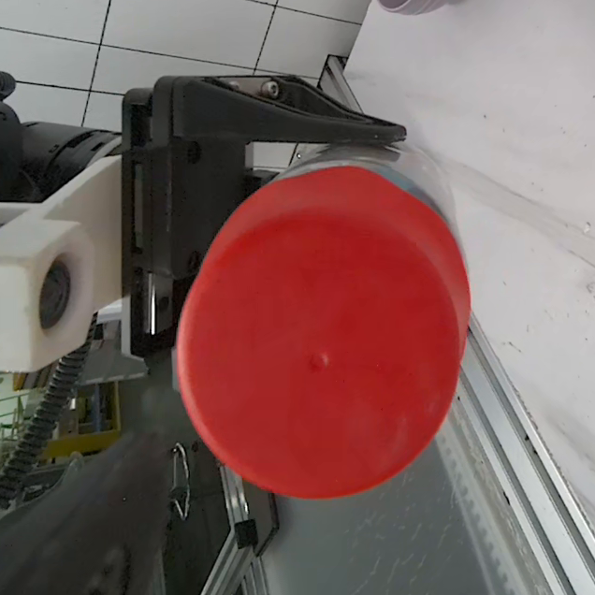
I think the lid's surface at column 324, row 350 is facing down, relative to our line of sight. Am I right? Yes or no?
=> yes
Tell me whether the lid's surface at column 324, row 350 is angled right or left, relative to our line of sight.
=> left
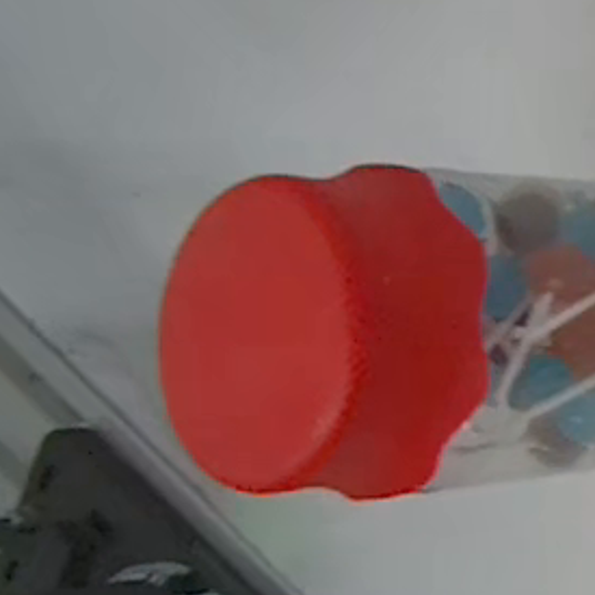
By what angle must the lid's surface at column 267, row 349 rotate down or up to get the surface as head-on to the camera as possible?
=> turn it up by 2°
